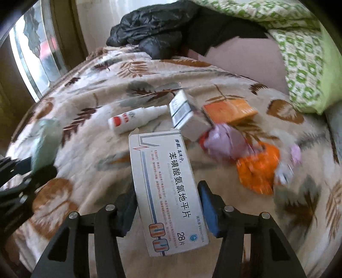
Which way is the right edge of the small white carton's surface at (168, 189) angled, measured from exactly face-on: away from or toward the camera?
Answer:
Away.
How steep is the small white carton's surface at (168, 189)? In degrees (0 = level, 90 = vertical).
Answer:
18°.
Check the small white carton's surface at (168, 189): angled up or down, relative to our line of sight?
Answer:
Up.
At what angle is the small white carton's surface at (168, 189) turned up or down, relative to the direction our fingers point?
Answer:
Up by 43°.
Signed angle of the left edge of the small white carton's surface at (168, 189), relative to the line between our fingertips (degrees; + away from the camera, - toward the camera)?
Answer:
-15
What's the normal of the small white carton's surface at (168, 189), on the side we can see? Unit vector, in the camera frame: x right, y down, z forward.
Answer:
[0.28, -0.51, -0.81]
